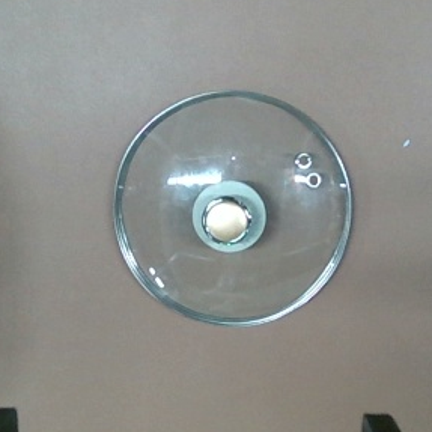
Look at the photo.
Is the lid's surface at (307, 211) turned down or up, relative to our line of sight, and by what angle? 10 degrees down
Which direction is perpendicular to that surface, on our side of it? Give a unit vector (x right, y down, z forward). (-0.10, 0.17, -0.98)
